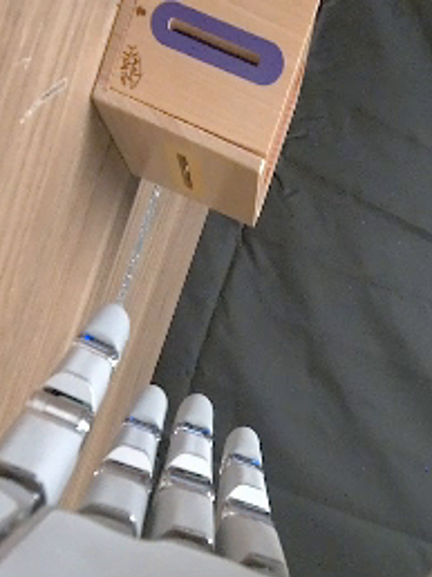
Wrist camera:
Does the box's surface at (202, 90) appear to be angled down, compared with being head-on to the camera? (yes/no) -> no
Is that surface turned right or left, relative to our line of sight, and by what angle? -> 0 degrees
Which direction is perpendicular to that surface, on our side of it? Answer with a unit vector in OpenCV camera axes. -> x=0.01, y=-0.16, z=-0.99
